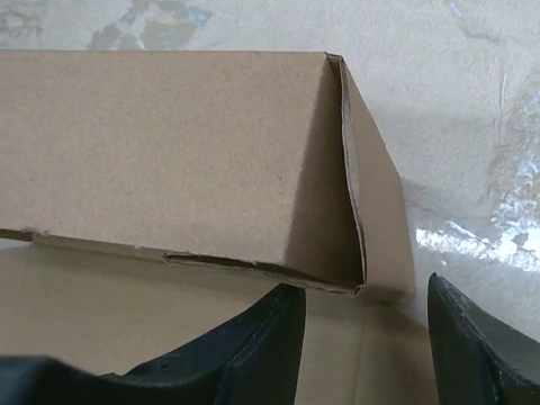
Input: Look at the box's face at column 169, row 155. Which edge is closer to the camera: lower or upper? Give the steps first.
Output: Normal (right, down, forward): x=-0.39, y=-0.32, z=-0.86
Result: Lower
